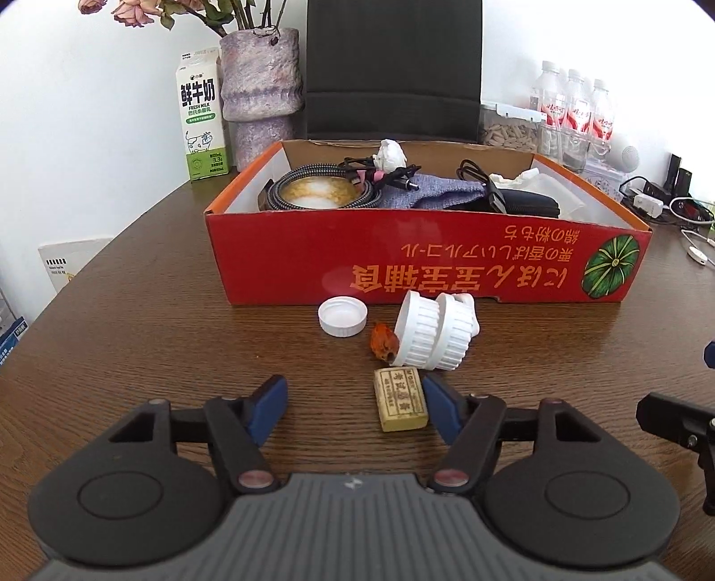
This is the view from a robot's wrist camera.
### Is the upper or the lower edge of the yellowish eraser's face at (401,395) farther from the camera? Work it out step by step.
Normal (right, down, forward): x=-0.02, y=-0.78, z=-0.62
Result: upper

